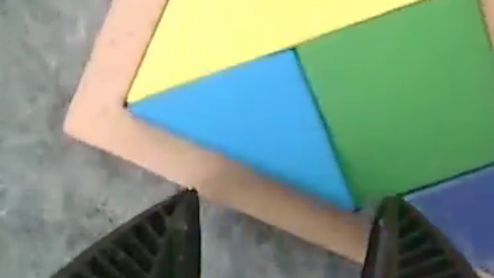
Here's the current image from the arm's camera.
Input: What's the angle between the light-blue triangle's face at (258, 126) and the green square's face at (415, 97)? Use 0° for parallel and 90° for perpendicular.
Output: 0°
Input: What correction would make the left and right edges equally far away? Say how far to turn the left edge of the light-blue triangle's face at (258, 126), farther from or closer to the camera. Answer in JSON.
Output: {"turn": "farther", "degrees": 1}
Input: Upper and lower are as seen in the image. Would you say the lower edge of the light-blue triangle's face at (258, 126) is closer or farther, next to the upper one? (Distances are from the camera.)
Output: farther
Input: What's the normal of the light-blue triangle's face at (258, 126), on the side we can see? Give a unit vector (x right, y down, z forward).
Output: x=0.00, y=0.23, z=-0.97
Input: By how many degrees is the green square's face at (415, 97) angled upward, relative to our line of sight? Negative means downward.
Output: -10
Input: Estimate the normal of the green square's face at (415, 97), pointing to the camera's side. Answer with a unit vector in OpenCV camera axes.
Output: x=0.01, y=0.24, z=-0.97
